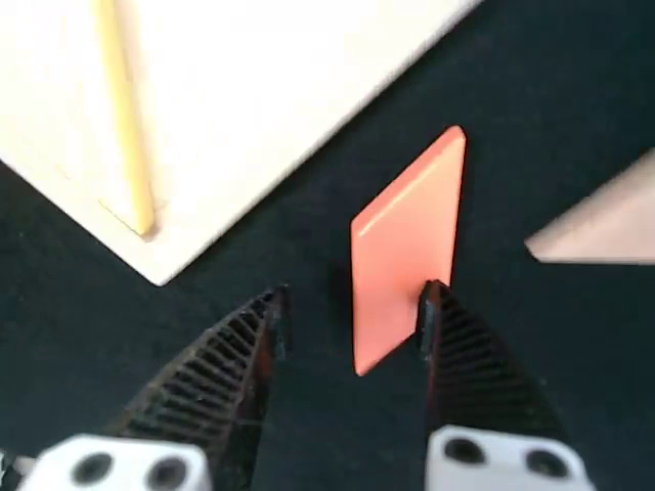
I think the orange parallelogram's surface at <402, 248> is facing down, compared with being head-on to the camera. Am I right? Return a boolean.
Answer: true
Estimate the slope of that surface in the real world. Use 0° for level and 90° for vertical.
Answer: 7 deg
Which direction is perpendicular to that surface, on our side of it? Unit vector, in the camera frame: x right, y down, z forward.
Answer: x=0.06, y=0.54, z=-0.84
